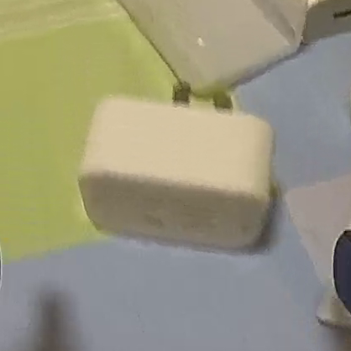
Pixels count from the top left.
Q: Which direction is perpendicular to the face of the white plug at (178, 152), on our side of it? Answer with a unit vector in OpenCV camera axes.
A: [0.04, -0.39, -0.92]
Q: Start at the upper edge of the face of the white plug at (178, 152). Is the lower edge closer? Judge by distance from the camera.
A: Yep.
